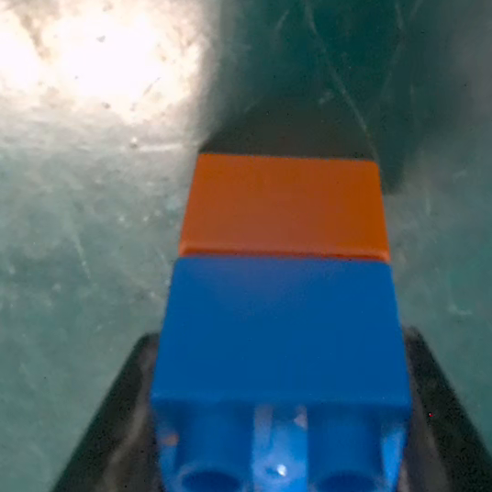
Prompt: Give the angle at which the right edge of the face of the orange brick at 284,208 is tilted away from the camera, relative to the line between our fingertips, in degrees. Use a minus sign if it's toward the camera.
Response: 1

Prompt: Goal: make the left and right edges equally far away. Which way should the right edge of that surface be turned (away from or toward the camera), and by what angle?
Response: turn it toward the camera by 5°

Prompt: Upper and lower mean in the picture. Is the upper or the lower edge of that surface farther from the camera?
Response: upper

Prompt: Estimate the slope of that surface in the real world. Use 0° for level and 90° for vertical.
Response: 90°

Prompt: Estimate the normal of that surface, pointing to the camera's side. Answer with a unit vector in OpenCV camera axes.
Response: (0.03, -0.68, -0.73)

